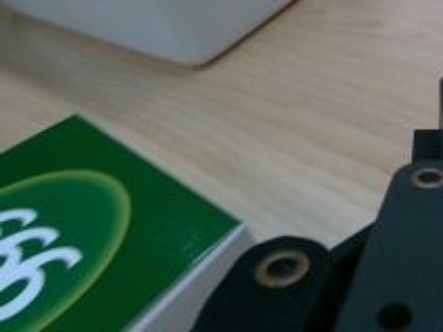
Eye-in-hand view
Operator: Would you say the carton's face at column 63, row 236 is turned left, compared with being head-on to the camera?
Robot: Yes.
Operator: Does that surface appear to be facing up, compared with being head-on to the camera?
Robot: Yes.
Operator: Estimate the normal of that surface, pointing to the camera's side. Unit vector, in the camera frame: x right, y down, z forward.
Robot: (-0.34, -0.66, -0.67)
